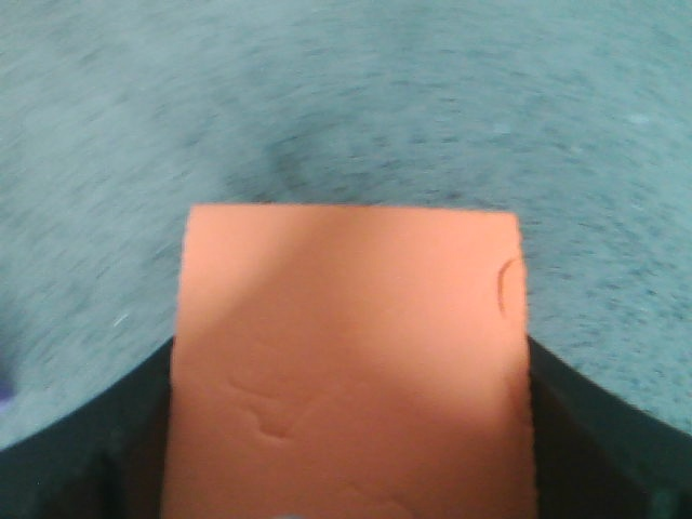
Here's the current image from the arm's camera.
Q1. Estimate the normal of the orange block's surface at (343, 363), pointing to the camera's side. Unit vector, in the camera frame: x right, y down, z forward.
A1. [0.01, -0.16, -0.99]

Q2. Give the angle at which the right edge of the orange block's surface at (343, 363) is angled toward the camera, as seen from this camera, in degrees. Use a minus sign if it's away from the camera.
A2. 0

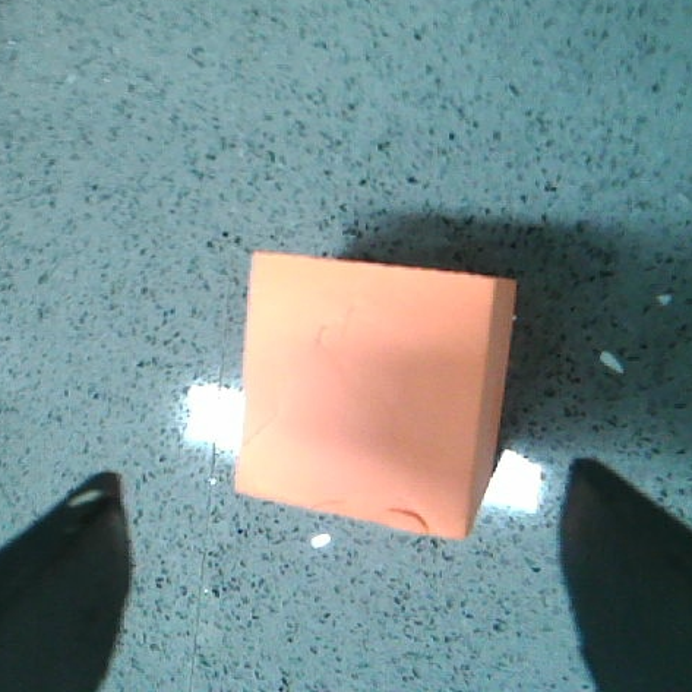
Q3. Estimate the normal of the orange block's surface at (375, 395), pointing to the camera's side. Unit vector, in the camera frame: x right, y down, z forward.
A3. [-0.31, 0.09, -0.95]

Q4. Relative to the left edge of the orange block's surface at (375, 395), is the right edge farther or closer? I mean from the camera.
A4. Closer

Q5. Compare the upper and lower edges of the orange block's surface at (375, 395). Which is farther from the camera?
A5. Lower

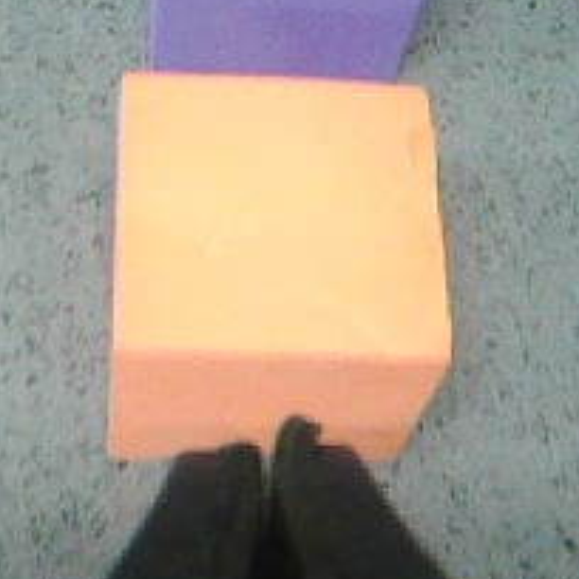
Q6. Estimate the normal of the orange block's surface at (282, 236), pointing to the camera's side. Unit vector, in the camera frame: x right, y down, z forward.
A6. [0.12, -0.44, -0.89]

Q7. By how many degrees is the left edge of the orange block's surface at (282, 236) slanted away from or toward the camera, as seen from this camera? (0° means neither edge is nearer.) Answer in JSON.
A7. {"direction": "toward", "degrees": 8}

